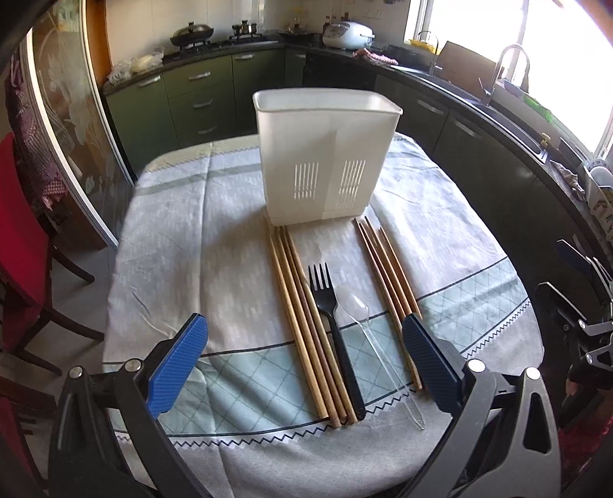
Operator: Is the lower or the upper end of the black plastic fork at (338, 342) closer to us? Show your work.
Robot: Ends: upper (314, 264); lower (362, 419)
Axis, lower to upper (right, down, forward): [-0.25, -0.80, 0.54]
Result: lower
